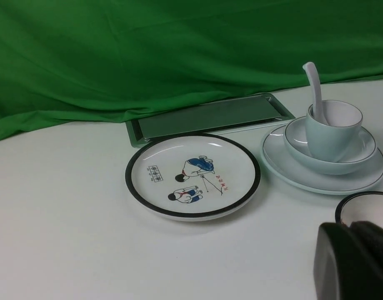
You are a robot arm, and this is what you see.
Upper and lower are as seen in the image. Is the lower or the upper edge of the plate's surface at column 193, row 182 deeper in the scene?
The upper edge.
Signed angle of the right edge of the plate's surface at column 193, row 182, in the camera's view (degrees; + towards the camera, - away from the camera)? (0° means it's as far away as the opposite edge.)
2
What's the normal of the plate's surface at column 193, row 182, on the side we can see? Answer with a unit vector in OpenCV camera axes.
x=-0.02, y=-0.80, z=-0.60
